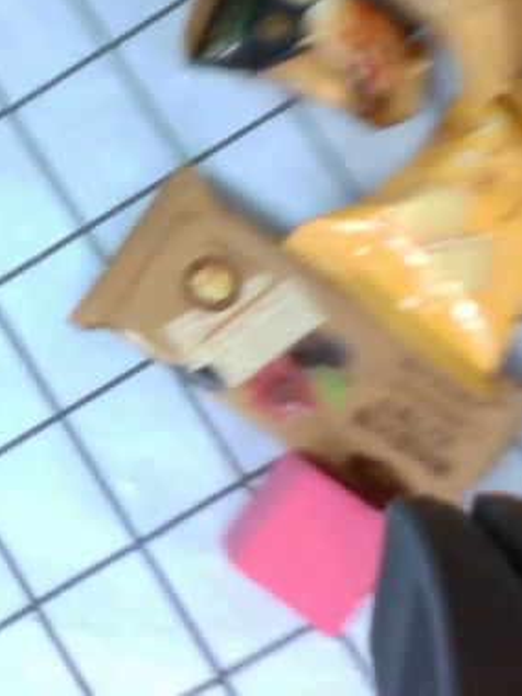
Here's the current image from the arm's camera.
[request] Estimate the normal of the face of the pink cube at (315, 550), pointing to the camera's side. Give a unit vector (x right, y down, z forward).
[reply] [0.09, 0.05, -0.99]
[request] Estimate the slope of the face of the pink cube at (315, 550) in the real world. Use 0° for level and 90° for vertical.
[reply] 2 degrees
